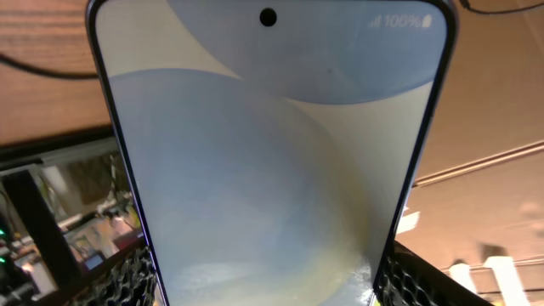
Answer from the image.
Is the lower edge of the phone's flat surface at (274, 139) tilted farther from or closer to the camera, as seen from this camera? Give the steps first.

Normal (right, down, forward): x=-0.04, y=0.47, z=-0.88
Result: Farther

